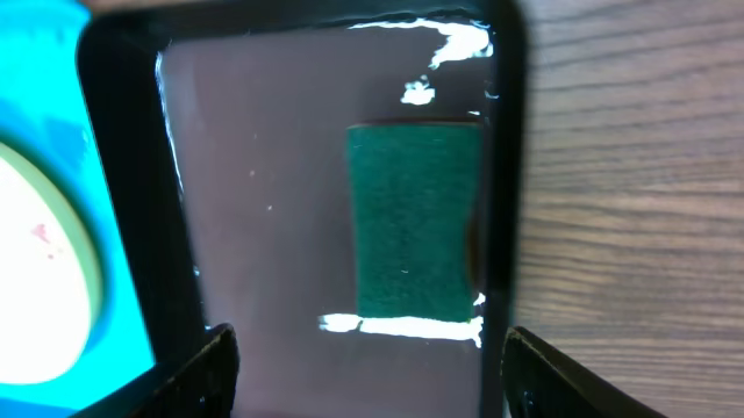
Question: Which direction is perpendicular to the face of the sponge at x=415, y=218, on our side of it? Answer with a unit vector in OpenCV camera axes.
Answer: x=-0.23, y=0.33, z=-0.92

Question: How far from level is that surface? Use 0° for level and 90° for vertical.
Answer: 3 degrees

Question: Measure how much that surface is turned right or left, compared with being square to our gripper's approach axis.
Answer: 13 degrees left

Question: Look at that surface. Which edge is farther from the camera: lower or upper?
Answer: the lower edge

